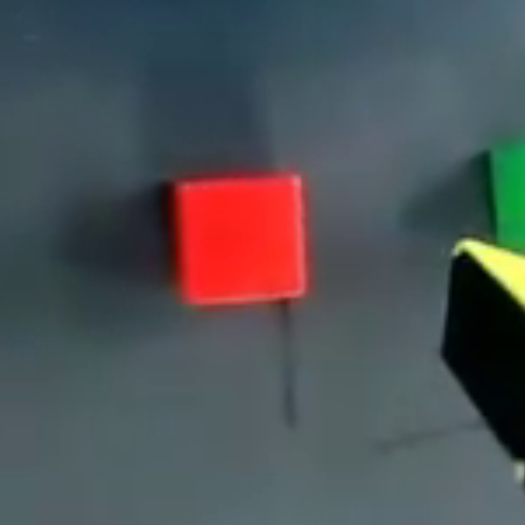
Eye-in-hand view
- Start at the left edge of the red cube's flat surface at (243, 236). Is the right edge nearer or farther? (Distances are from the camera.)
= Farther.
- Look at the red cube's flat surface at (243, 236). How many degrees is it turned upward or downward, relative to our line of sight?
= 6 degrees downward.
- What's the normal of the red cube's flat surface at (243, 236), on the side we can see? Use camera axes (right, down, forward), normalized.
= (0.19, 0.14, -0.97)
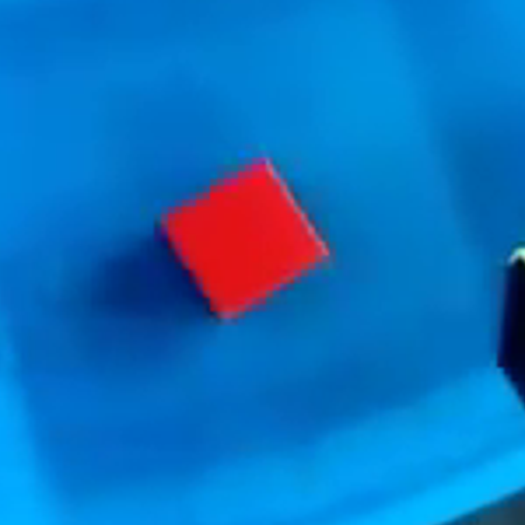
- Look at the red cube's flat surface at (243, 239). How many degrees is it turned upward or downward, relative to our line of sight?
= 3 degrees upward.
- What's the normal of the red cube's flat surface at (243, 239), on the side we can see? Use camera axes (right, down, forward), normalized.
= (0.17, -0.03, -0.98)
